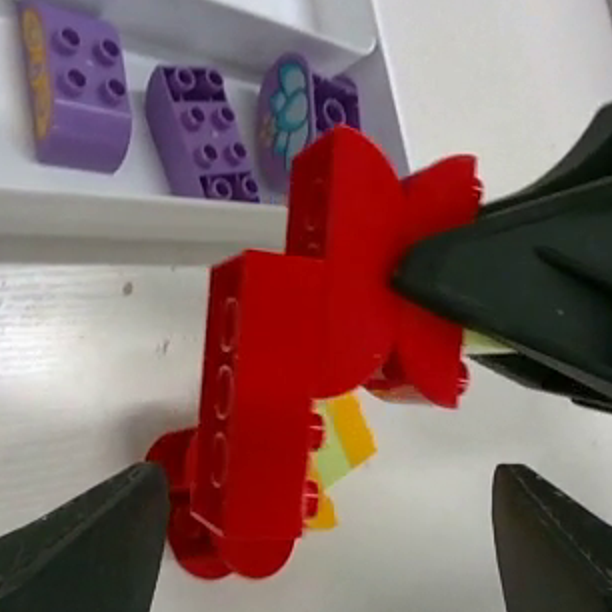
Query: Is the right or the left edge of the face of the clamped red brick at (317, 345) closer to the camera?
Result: The left edge.
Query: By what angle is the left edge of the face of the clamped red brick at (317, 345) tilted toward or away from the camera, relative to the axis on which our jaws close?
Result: Toward the camera by 27°.
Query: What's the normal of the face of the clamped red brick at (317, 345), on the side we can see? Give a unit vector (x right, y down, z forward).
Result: [0.37, -0.04, -0.93]
